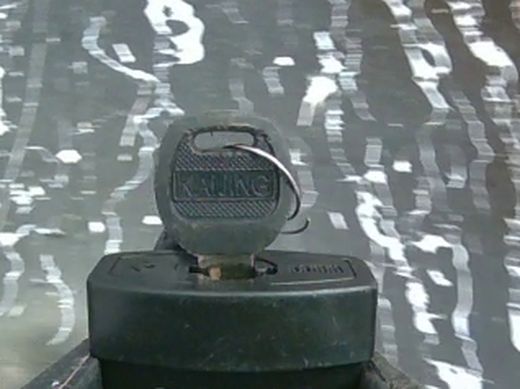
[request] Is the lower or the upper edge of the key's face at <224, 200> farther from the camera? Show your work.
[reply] Normal (right, down, forward): (0.07, 0.18, -0.98)
Result: lower
